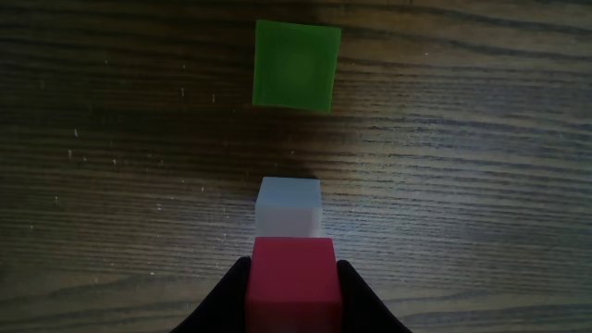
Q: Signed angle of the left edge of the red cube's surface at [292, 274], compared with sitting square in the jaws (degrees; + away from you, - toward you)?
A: -3
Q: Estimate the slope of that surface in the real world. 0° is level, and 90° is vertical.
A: 81 degrees
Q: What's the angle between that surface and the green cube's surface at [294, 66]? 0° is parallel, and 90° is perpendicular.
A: 81 degrees
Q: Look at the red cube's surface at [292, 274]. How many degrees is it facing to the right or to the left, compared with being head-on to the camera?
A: right by 2 degrees
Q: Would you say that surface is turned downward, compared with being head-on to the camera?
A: no
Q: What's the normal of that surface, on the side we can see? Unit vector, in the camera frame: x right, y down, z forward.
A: (0.03, -0.86, -0.50)
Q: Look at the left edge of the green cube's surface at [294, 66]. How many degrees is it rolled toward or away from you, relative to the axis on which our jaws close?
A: toward by 2 degrees
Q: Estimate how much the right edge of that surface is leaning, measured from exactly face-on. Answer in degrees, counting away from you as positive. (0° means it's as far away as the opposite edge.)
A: 0
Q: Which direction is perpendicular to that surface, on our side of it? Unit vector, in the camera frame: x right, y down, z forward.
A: (0.00, 0.37, -0.93)
